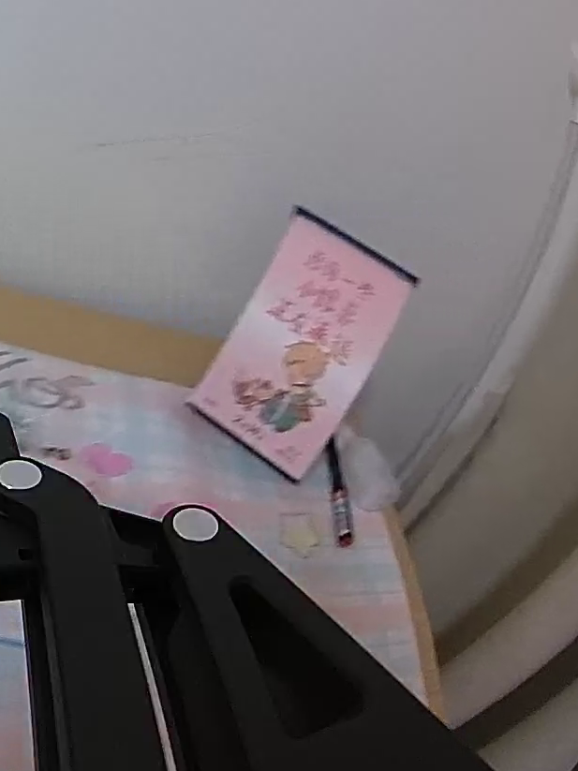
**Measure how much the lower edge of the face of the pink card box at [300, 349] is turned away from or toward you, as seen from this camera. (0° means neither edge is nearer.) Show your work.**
Normal (right, down, forward): (-0.01, 0.00, -1.00)
Result: 3 degrees toward me

